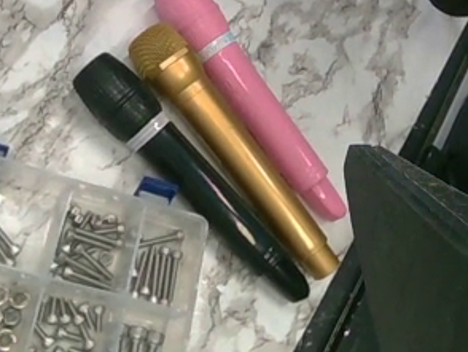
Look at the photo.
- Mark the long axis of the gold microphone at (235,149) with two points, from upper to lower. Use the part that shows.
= (143,31) and (331,272)
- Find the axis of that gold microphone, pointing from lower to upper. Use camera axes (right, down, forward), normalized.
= (-0.61, -0.78, -0.16)
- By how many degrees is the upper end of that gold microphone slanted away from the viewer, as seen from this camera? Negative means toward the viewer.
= -8
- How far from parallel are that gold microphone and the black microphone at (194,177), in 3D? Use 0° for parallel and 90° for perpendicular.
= 6°.
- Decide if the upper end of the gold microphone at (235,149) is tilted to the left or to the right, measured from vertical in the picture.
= Left.
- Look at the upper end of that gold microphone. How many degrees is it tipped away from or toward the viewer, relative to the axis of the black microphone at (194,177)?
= 3° away.
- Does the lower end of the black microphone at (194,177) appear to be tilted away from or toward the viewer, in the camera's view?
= Away.
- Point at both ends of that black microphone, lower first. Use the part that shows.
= (307,295) and (87,65)
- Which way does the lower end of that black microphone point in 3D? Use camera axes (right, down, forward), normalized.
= (0.67, 0.71, 0.22)
